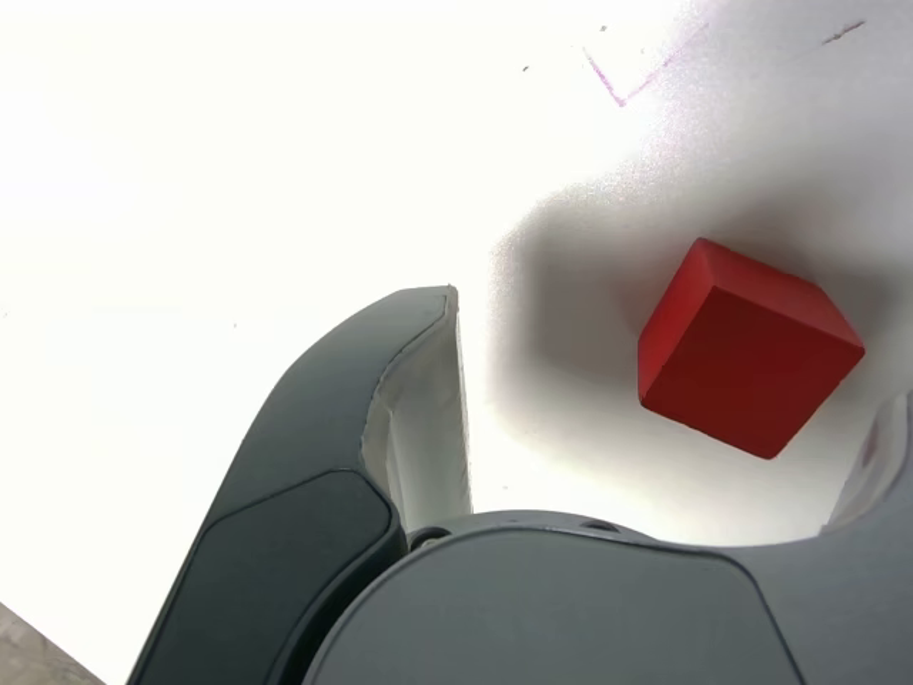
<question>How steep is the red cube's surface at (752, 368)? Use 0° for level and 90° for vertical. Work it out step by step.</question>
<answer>Normal (right, down, forward): (-0.28, 0.44, -0.85)
Up: (-0.27, 0.46, -0.84)
Result: 2°</answer>
